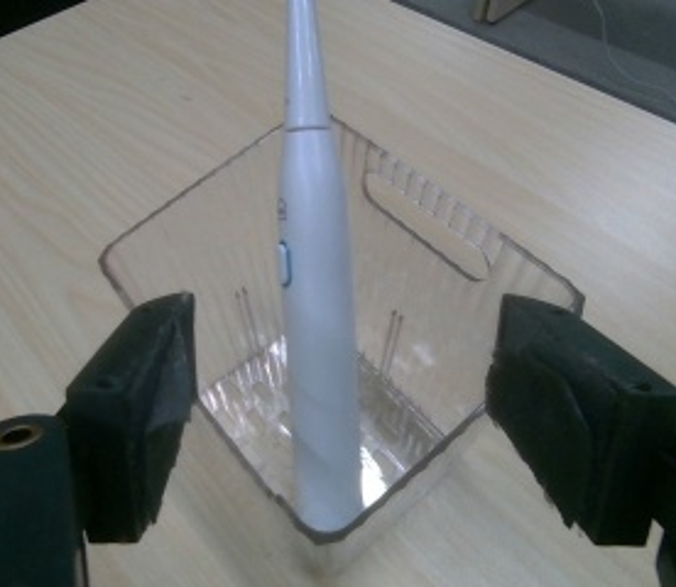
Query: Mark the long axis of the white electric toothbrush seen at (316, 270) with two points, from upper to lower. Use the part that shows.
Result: (298, 0) and (332, 532)
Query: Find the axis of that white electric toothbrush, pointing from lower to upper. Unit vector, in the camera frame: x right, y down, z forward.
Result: x=-0.06, y=-0.99, z=-0.16
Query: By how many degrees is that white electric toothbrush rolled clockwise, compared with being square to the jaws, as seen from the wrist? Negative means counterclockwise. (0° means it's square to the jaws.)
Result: -4
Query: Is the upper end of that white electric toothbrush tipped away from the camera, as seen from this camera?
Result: No.
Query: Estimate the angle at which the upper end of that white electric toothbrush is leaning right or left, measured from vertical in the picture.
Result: Left by 4°.
